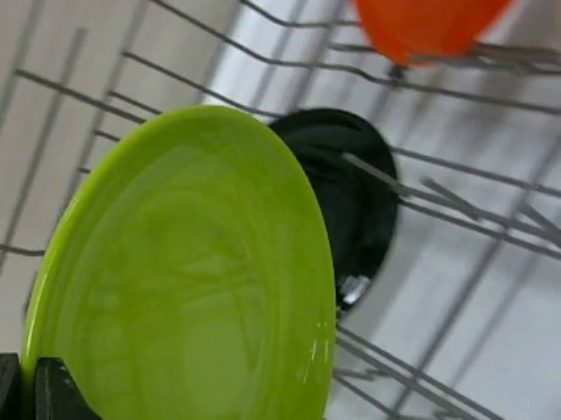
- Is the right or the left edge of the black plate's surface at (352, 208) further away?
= Right
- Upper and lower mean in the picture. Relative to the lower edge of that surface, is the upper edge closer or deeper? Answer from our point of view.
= Closer
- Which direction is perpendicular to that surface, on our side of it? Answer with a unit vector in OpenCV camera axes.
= [0.48, 0.41, -0.77]
